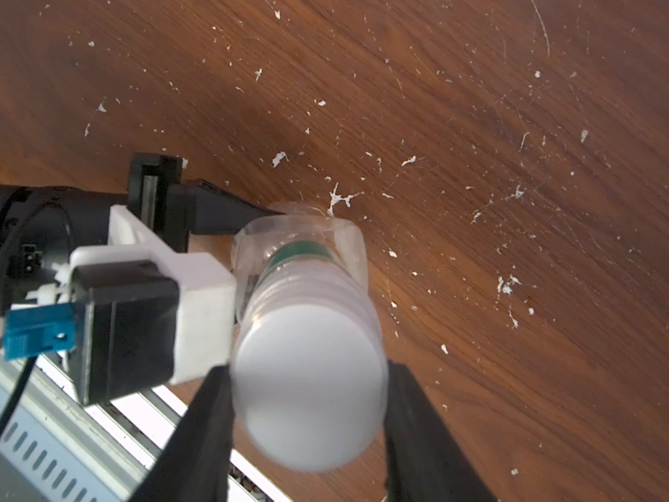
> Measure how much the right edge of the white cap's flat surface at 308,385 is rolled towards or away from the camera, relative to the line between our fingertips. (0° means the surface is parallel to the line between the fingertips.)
2 degrees towards
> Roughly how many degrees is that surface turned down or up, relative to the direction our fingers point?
22 degrees up
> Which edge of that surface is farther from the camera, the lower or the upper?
lower
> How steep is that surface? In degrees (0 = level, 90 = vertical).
7 degrees
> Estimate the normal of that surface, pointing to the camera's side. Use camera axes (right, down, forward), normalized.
(0.07, 0.26, -0.96)
